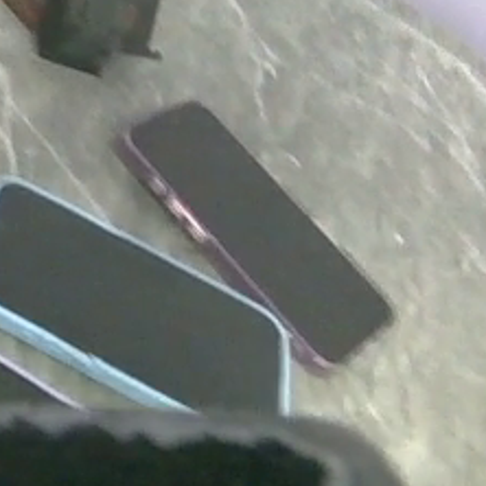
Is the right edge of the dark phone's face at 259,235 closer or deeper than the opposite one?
deeper

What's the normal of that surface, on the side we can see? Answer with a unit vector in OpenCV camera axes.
x=0.60, y=-0.53, z=-0.61

